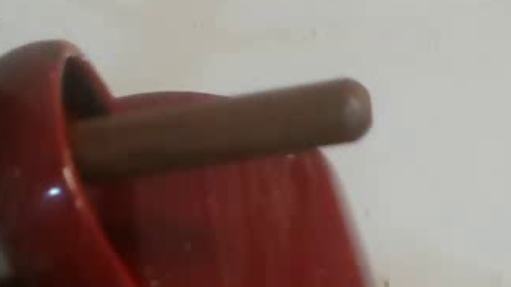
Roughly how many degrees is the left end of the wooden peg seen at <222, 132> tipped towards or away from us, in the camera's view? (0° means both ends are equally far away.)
13 degrees away

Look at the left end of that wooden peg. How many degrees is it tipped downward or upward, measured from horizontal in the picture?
10 degrees down

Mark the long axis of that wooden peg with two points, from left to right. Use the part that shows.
<73, 158> and <370, 105>

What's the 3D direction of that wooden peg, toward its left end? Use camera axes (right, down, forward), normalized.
[-0.97, 0.17, 0.19]

